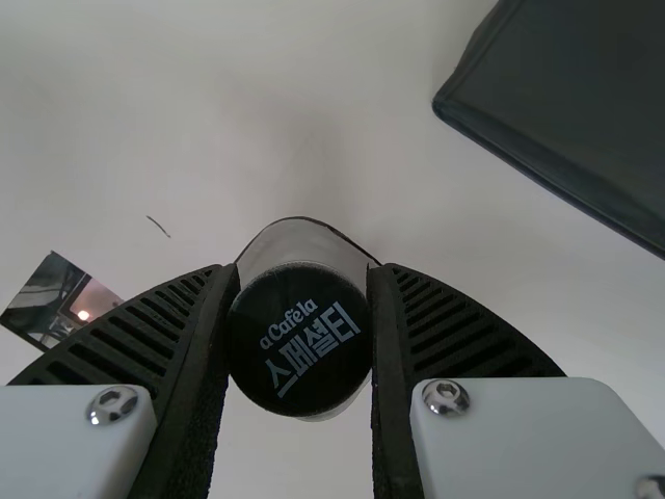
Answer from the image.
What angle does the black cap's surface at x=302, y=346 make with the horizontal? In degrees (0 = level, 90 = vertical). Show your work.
Normal (right, down, forward): x=-0.01, y=0.10, z=-0.99
Up: x=0.05, y=-0.08, z=-1.00
Result: 11 degrees
